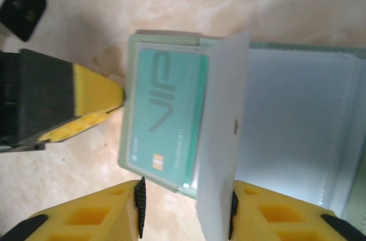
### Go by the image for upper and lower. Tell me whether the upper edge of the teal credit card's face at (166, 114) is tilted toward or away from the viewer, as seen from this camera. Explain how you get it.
Normal (right, down, forward): [-0.53, 0.15, -0.83]
Result: toward the viewer

